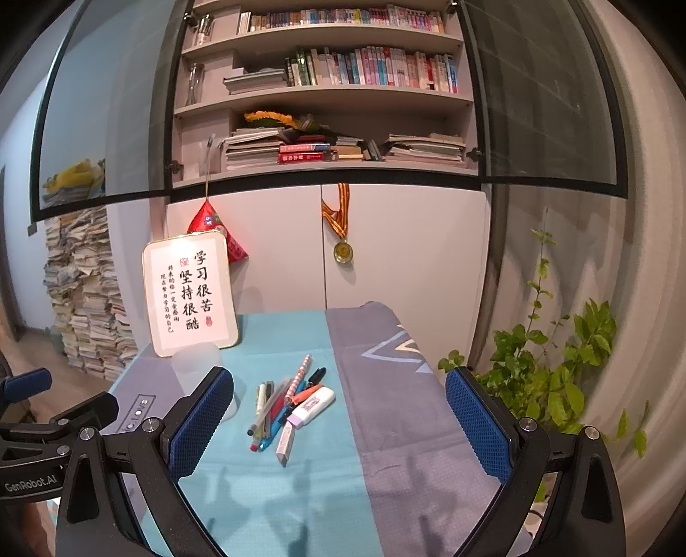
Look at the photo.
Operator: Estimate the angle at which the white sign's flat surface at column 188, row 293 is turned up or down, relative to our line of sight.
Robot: up by 6°
